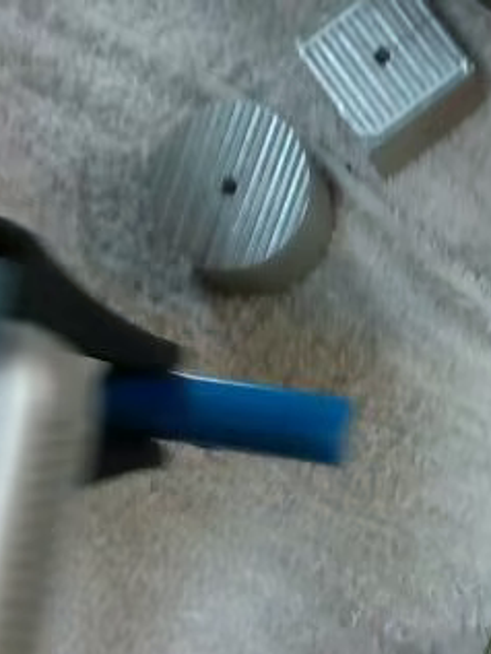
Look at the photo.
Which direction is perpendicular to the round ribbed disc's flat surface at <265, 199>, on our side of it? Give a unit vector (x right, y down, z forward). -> (-0.30, -0.16, -0.94)
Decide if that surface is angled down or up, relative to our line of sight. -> Up.
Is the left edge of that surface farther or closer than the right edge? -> Farther.
